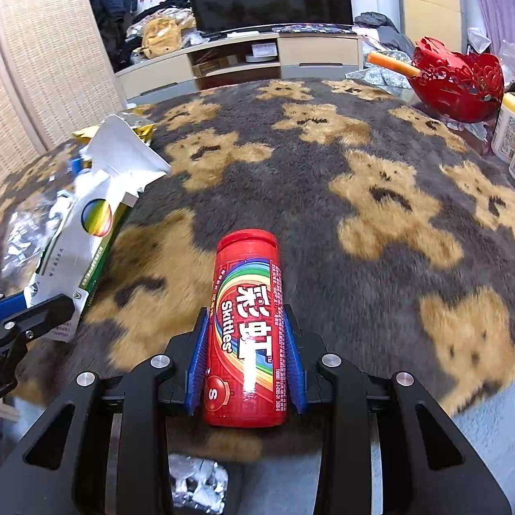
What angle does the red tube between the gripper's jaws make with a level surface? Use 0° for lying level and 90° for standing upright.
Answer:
4 degrees
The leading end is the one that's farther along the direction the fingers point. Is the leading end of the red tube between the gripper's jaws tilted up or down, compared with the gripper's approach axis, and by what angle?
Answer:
42 degrees up
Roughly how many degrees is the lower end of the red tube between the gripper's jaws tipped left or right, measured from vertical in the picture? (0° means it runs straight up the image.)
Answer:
2 degrees left
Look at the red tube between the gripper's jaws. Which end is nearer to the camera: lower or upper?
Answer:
the lower end
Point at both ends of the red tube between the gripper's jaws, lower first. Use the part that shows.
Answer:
<243, 427> and <251, 229>
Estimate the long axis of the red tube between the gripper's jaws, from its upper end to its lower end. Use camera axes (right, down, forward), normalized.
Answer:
x=-0.02, y=0.84, z=-0.54
